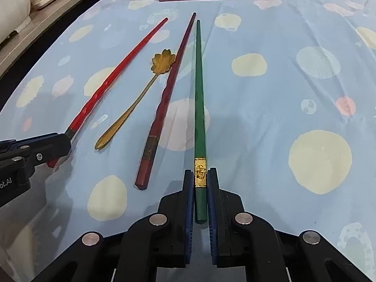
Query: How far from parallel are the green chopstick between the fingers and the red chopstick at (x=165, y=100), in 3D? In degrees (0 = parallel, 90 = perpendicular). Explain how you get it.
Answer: Ends: lower (x=201, y=224); upper (x=198, y=20)
Axis, upper to lower (right, down, forward): x=-0.02, y=0.81, z=-0.58
Other ends: upper (x=195, y=12); lower (x=139, y=189)
Other axis, lower to upper: x=0.16, y=-0.85, z=0.50
Result: 10°
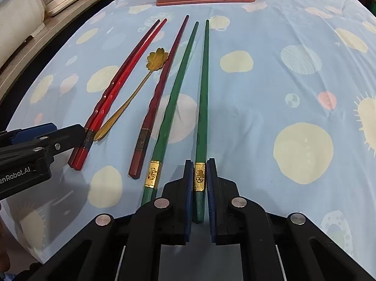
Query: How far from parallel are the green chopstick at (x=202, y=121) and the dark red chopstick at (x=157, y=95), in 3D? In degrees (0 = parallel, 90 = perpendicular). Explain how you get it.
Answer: Ends: upper (x=207, y=20); lower (x=197, y=223)
Axis, lower to upper (right, down, forward): x=0.08, y=-0.87, z=0.48
Other ends: upper (x=188, y=15); lower (x=133, y=178)
Other axis, lower to upper: x=0.15, y=-0.88, z=0.45
Result: 4°
